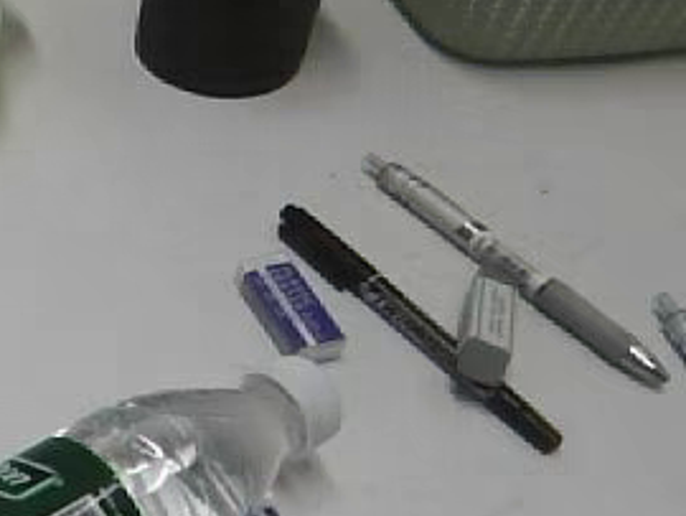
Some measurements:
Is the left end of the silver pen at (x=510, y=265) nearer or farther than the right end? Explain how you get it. Ends: left (x=366, y=157); right (x=664, y=382)
Axis, right to left (right, down, forward): [-0.68, -0.60, 0.41]
Result: farther
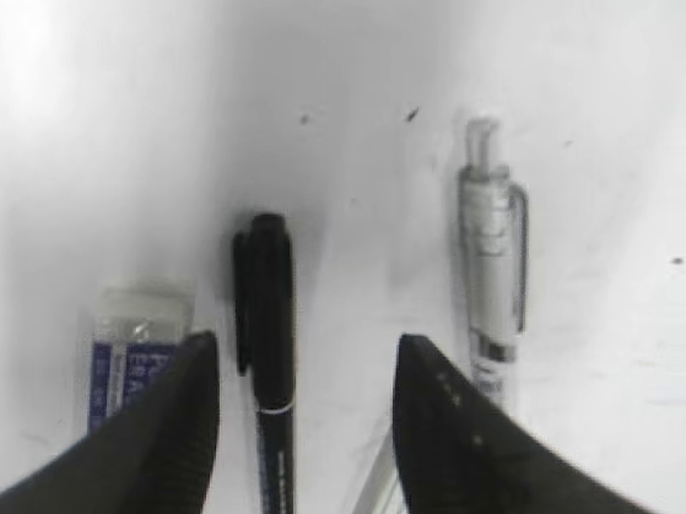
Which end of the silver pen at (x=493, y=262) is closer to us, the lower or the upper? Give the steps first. Ends: upper (x=487, y=117); lower (x=500, y=413)
Axis, lower to upper (right, down, forward): [-0.13, -0.88, -0.46]
Result: upper
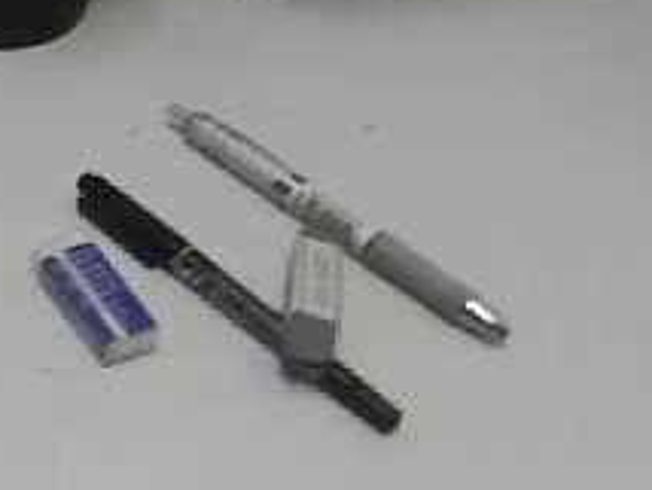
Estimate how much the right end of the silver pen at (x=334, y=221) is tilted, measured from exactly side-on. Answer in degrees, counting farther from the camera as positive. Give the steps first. Ends: right (x=506, y=336); left (x=168, y=108)
Axis, left to right (right, down, forward): [0.76, 0.55, -0.34]
Result: -20
